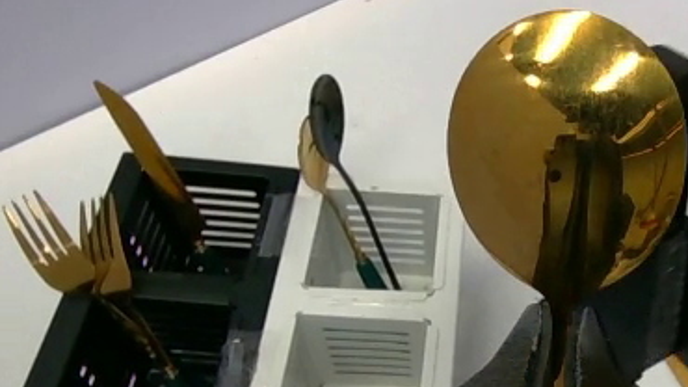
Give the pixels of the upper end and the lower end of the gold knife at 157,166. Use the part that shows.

100,79 and 210,247

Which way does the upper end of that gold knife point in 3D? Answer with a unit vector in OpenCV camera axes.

(-0.41, -0.84, -0.36)

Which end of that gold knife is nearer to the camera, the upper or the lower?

The upper end.

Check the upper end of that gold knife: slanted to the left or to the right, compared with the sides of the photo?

To the left.

